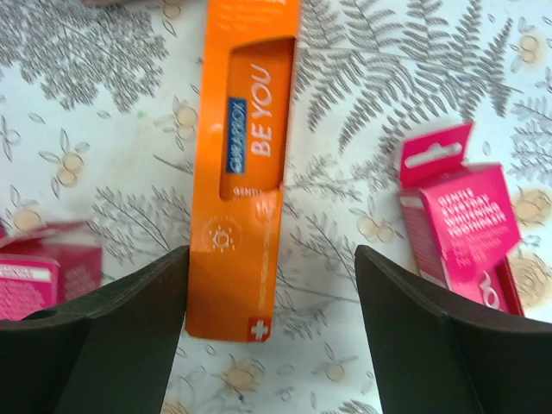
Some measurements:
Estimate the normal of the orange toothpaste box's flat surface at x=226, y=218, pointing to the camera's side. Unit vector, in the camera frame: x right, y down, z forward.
[0.04, 0.04, -1.00]
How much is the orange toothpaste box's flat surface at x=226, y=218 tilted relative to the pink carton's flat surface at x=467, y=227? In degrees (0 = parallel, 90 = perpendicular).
3°
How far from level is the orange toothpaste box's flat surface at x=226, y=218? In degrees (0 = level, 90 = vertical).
1°
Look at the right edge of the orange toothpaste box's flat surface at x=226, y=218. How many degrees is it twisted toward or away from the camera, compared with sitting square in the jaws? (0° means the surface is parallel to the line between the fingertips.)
away from the camera by 3°
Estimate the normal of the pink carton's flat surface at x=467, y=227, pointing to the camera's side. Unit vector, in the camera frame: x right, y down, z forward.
[0.03, -0.02, -1.00]
